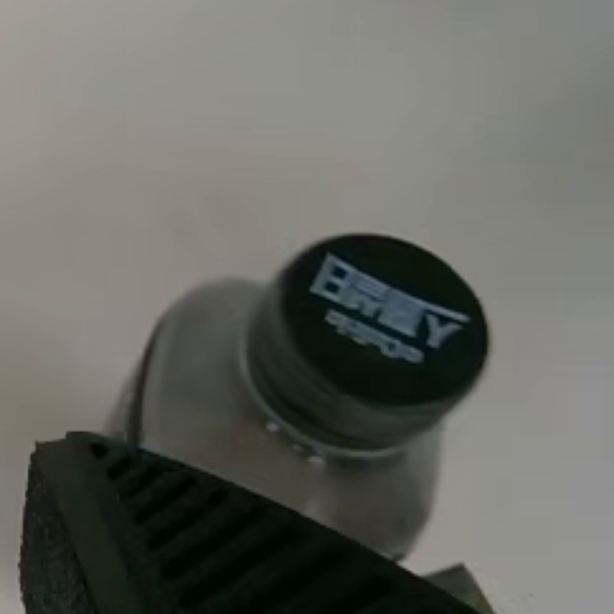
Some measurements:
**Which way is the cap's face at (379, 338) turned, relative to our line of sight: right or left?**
Right.

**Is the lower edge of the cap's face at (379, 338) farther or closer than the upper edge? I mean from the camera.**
Closer.

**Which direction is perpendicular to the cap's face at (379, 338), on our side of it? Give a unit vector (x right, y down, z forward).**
[0.35, -0.48, -0.81]

